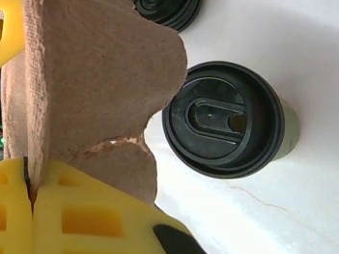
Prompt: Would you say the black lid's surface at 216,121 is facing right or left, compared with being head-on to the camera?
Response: left

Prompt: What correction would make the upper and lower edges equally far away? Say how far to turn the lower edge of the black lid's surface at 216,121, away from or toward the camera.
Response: turn it 3° away from the camera

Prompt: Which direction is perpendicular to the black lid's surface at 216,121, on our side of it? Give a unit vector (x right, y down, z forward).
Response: [-0.55, -0.03, -0.84]

